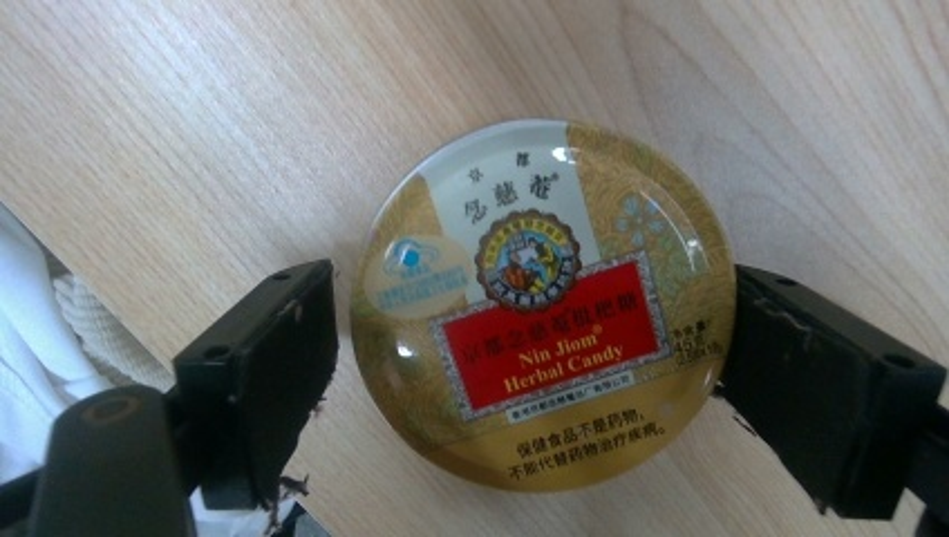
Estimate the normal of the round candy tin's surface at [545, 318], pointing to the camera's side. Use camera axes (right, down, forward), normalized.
[0.02, 0.20, -0.98]
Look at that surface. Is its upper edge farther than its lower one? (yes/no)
No.
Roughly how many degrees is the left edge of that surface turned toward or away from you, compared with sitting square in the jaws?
Toward me by 1 degree.
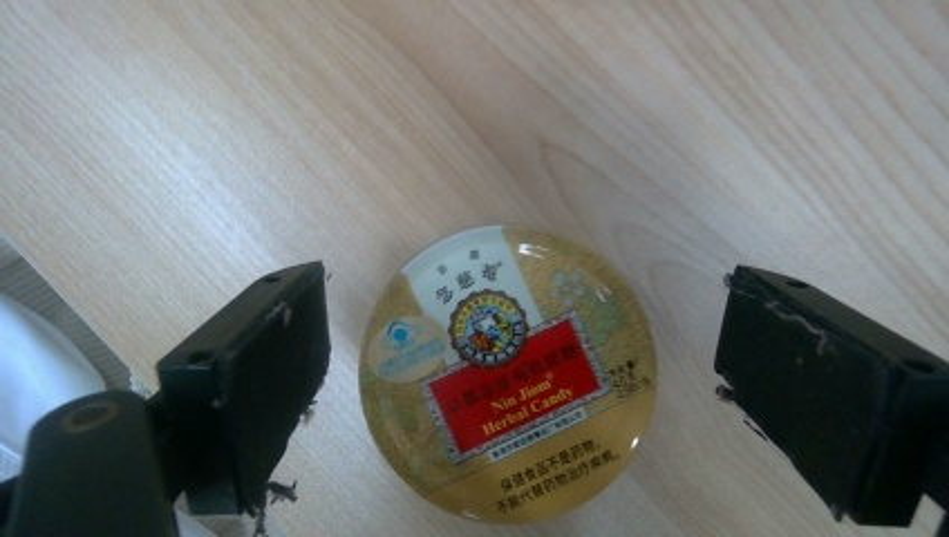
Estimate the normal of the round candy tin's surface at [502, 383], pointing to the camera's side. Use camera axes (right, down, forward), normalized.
[0.01, -0.02, -1.00]
